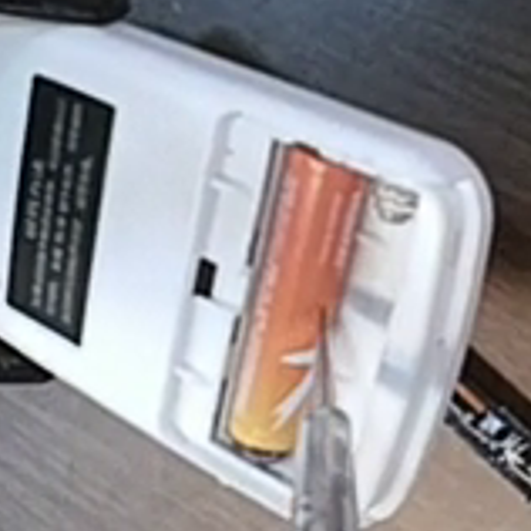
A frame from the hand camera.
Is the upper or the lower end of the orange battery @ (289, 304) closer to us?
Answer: the upper end
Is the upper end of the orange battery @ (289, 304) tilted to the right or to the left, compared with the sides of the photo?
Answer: to the right
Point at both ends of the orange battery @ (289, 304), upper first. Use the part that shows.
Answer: (324, 151) and (253, 456)
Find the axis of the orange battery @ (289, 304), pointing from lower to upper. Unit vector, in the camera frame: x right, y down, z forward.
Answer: x=0.20, y=-0.90, z=-0.39
